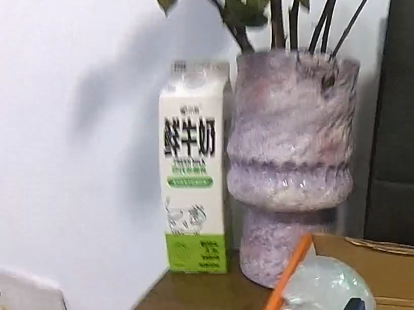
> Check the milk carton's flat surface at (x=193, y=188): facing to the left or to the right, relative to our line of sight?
To the left.
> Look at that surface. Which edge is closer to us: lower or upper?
The upper edge.
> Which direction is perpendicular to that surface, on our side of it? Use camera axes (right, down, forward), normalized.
x=-0.21, y=0.18, z=-0.96
